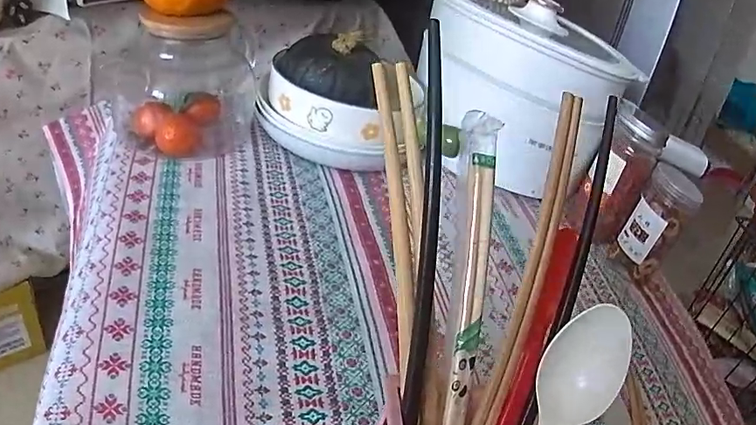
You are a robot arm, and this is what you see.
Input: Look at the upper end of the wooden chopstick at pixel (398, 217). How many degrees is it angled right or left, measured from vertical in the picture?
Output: 6° left
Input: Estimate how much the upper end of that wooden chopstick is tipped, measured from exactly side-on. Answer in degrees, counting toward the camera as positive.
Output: 4
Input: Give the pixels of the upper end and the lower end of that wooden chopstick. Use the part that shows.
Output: (377, 62) and (408, 375)
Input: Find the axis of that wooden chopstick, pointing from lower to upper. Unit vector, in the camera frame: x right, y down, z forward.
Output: [-0.09, -0.99, -0.05]
